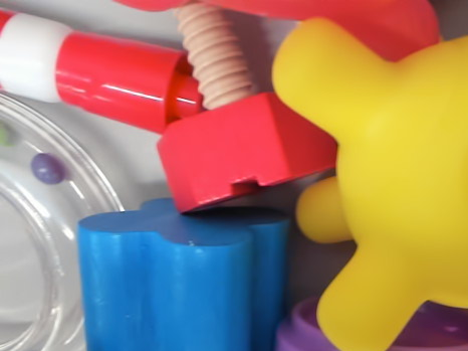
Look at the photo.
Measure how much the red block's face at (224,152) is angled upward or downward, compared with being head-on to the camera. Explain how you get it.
Normal (right, down, forward): x=-0.37, y=-0.02, z=-0.93
Result: Upward by 4°
